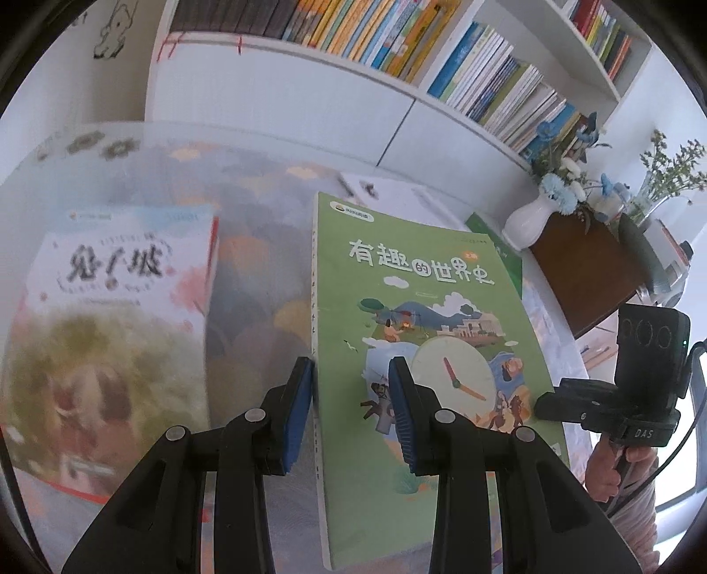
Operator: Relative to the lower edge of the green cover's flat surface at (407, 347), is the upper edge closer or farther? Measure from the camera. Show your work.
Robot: Normal (right, down, forward): (0.35, -0.58, -0.74)
Result: farther
